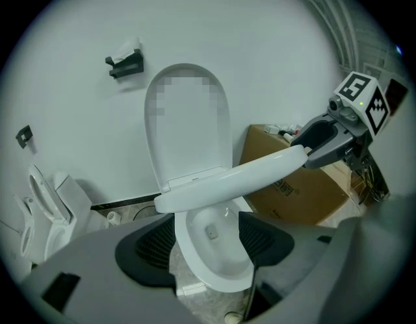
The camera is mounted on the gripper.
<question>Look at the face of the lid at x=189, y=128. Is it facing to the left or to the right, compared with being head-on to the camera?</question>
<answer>Right.</answer>
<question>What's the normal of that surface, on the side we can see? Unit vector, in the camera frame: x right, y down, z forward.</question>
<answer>x=0.42, y=0.38, z=-0.82</answer>
